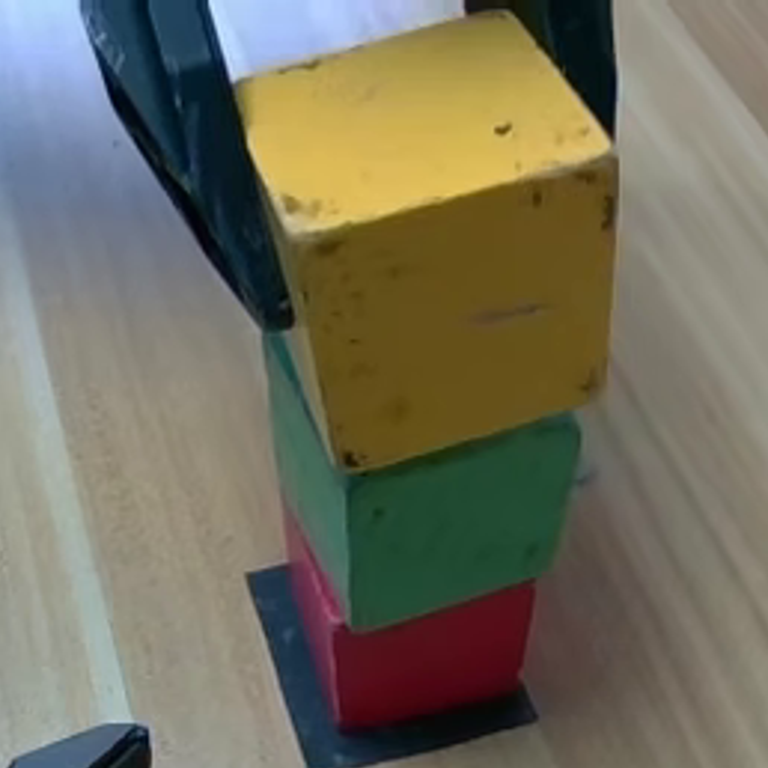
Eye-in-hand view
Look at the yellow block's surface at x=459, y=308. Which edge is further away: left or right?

Right

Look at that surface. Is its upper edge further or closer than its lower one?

Closer

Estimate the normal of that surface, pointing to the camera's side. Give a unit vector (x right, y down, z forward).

(0.28, 0.56, -0.78)

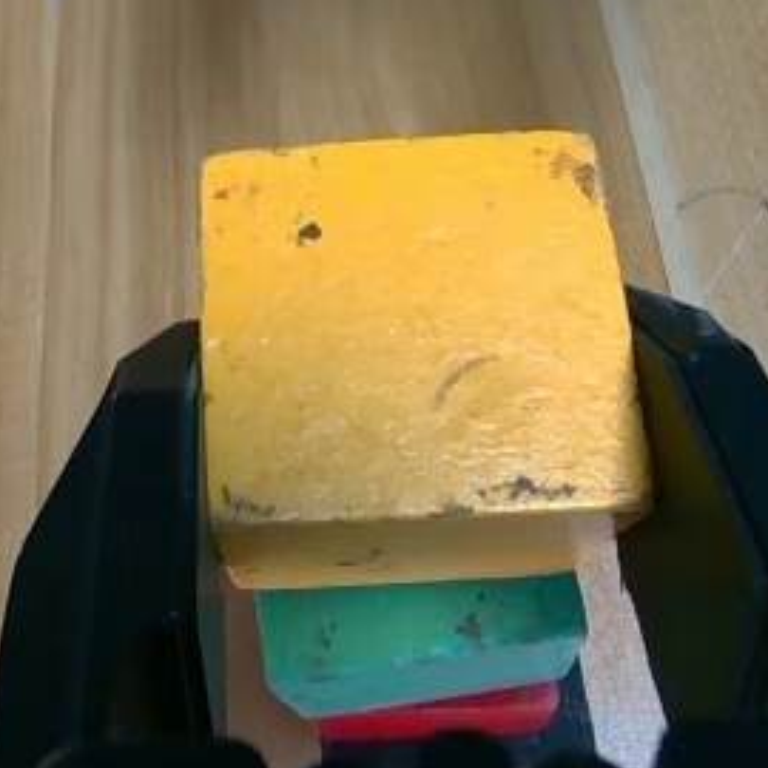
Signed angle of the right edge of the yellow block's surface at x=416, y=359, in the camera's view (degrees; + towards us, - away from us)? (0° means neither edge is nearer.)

-4

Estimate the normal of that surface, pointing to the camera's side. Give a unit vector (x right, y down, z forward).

(0.03, -0.31, -0.95)

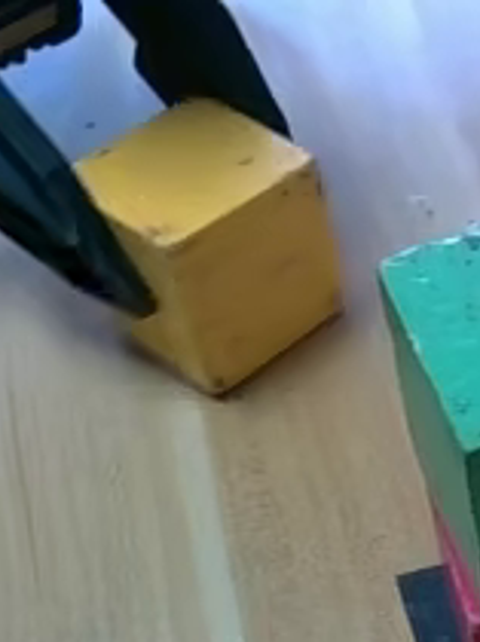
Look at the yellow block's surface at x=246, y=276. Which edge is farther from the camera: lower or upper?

Lower

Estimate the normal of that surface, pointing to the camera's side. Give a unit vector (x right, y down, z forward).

(0.59, 0.37, -0.72)

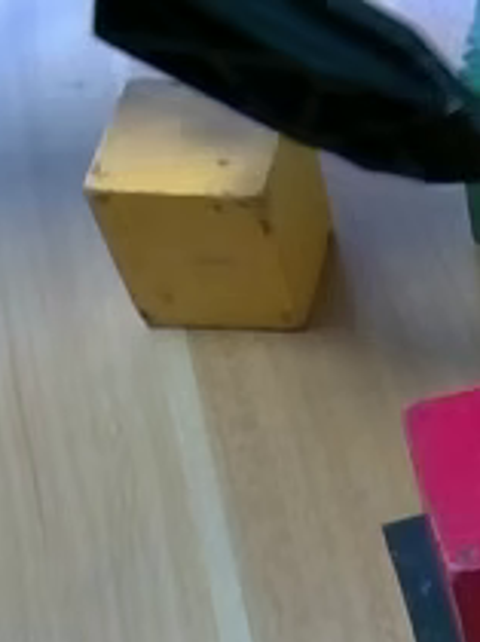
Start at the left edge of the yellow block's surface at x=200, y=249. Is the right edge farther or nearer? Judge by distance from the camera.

Nearer

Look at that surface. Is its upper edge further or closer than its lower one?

Closer

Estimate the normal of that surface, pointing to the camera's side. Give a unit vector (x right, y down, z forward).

(-0.22, 0.69, -0.69)

